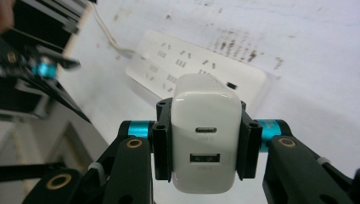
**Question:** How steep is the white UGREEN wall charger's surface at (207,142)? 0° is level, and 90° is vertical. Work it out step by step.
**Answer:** Normal (right, down, forward): [-0.02, 0.27, -0.96]
Up: [-0.52, -0.24, -0.82]
Result: 43°

